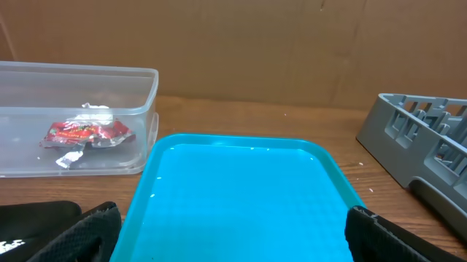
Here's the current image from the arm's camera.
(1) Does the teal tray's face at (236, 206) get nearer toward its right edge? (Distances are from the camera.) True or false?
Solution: false
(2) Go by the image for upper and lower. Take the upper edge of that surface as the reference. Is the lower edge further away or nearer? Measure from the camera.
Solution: nearer
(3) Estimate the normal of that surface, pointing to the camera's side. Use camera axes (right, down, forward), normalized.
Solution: x=0.11, y=-0.86, z=-0.50
